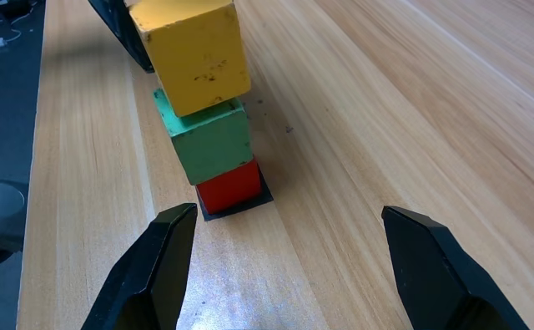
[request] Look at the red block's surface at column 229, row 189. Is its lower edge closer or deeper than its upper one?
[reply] deeper
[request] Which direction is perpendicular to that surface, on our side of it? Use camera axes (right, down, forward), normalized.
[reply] [0.42, 0.68, -0.60]
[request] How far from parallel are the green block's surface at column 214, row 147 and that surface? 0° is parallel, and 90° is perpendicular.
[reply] 2 degrees
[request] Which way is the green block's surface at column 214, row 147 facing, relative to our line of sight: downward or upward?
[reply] down
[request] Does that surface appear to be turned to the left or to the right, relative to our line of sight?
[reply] right
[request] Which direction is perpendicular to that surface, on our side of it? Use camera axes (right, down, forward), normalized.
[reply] [0.45, 0.65, -0.61]
